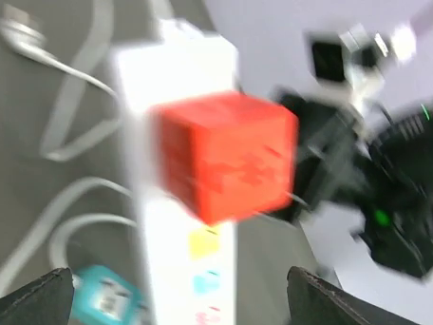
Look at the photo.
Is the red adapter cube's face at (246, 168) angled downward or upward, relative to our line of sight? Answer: downward
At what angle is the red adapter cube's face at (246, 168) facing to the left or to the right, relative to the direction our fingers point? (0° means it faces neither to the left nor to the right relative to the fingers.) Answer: to the right by 22°
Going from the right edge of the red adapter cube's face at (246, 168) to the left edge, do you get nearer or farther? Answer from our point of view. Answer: nearer
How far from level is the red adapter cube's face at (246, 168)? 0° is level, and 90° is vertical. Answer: 47°
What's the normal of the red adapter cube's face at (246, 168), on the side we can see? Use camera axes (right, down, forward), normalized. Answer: [0.44, 0.32, -0.84]
